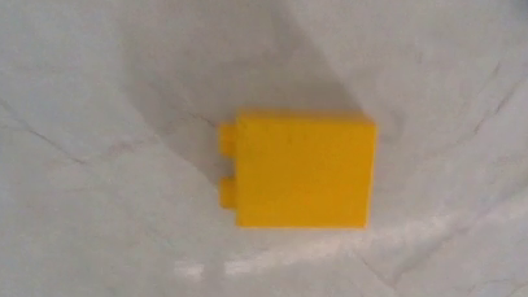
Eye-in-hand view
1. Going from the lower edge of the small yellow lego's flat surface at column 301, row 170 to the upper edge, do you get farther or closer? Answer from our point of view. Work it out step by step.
Normal (right, down, forward): x=0.03, y=0.26, z=-0.96
Result: Closer.
